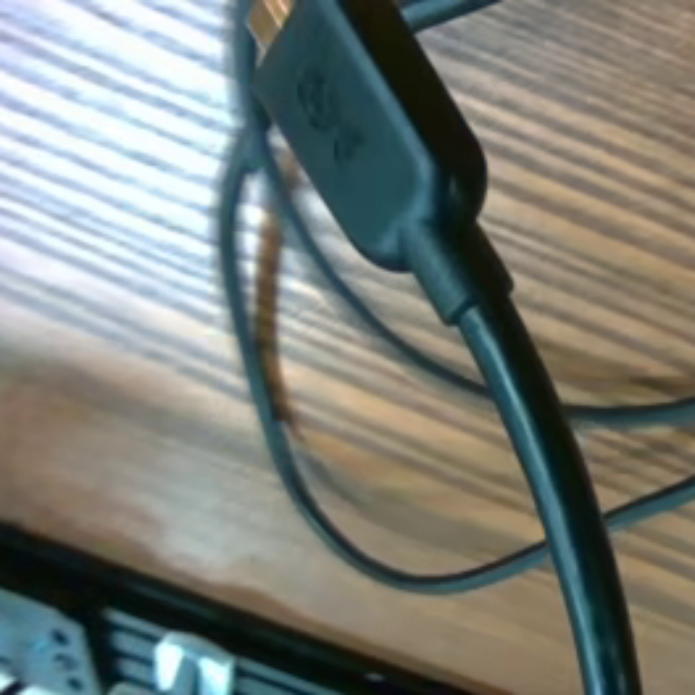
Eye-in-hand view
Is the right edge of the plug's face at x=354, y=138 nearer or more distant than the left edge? Nearer
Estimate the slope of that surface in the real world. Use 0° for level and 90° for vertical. 32 degrees
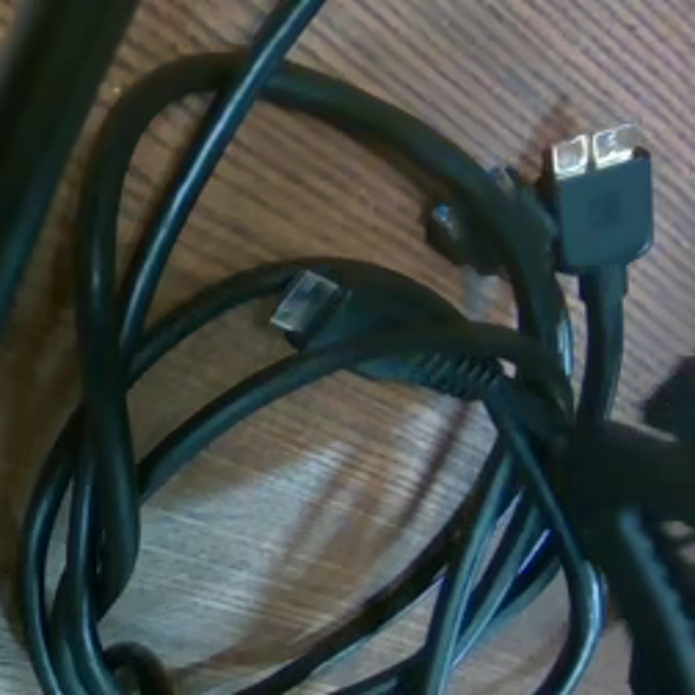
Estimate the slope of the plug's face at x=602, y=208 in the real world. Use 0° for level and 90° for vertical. 26 degrees
